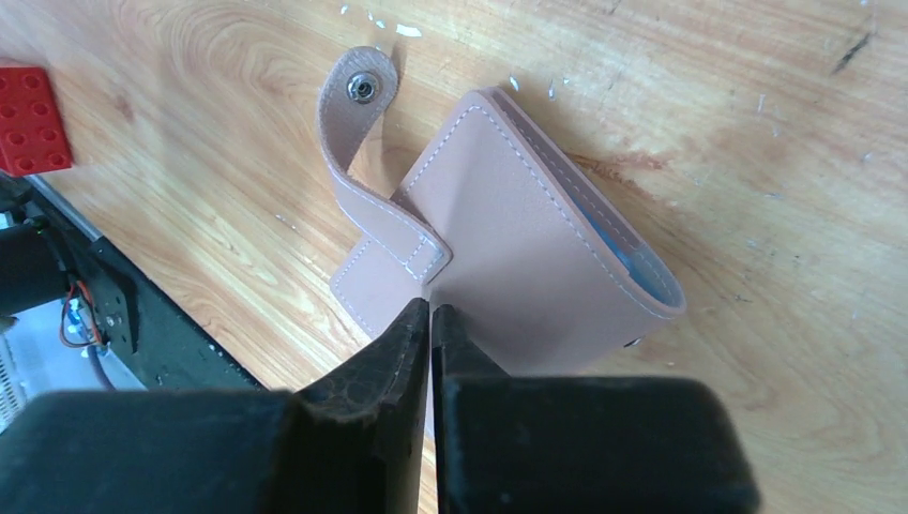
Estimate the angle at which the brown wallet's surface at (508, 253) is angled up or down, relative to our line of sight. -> down by 19 deg
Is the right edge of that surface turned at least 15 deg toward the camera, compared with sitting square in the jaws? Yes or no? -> yes
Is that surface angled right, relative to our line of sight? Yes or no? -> no
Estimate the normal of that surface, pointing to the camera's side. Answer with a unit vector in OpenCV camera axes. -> x=-0.60, y=0.29, z=-0.75
